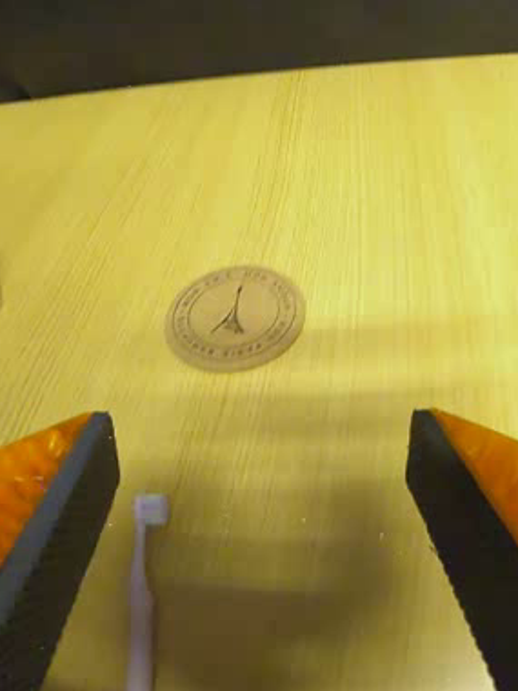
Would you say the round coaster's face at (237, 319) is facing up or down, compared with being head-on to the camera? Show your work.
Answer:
Normal (right, down, forward): x=-0.20, y=-0.54, z=-0.82
Result: up
